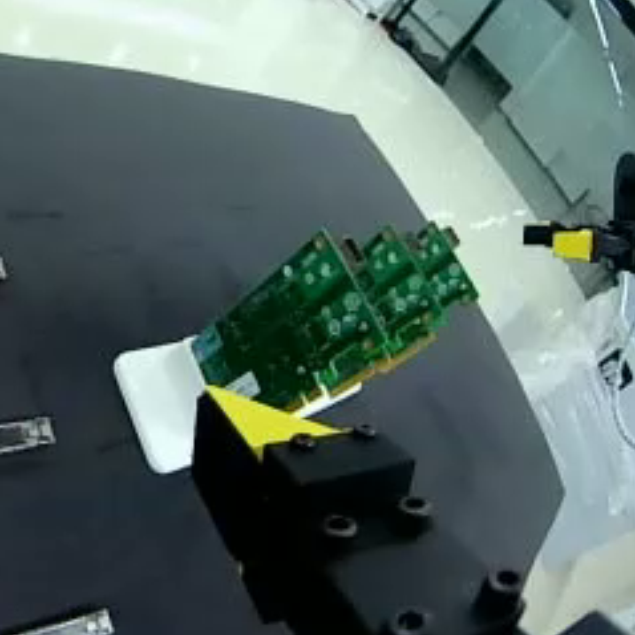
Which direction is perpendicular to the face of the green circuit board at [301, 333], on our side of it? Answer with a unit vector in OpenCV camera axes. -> x=-0.53, y=0.15, z=-0.84
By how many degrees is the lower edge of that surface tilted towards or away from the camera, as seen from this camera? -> away by 12°
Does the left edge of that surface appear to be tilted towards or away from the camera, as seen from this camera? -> away
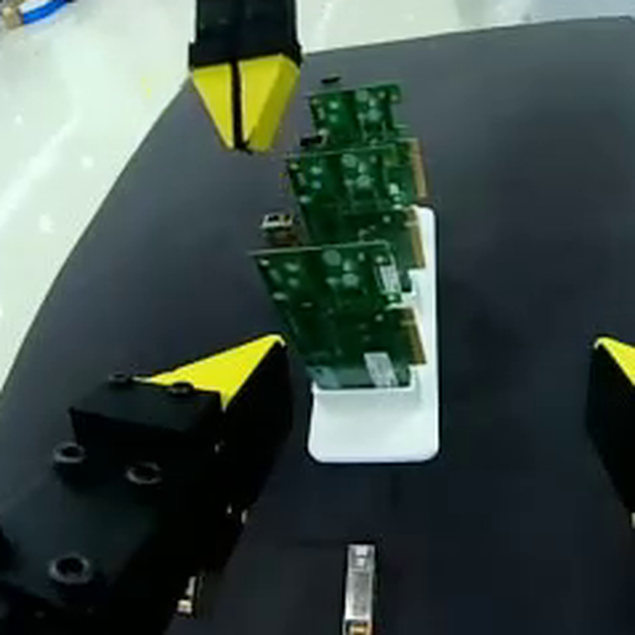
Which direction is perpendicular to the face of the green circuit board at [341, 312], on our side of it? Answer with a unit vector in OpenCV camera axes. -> x=-0.12, y=0.76, z=-0.64
